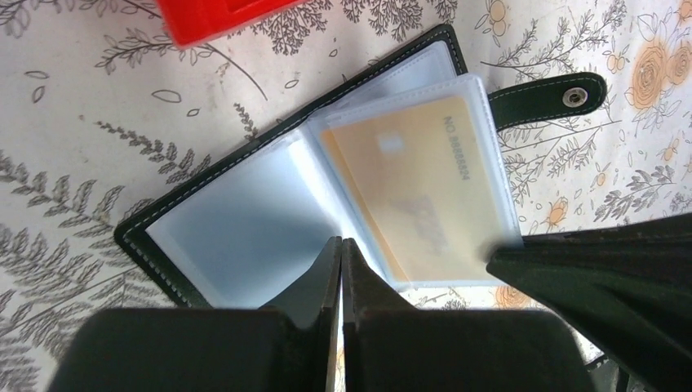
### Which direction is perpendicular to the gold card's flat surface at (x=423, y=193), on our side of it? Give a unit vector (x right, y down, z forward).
x=-0.35, y=0.61, z=-0.71

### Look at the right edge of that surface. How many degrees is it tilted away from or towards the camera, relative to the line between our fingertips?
20° towards the camera.

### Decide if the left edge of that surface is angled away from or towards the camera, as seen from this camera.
Away from the camera.

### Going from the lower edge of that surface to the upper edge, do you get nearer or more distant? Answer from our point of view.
Nearer.

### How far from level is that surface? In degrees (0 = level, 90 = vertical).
53°.

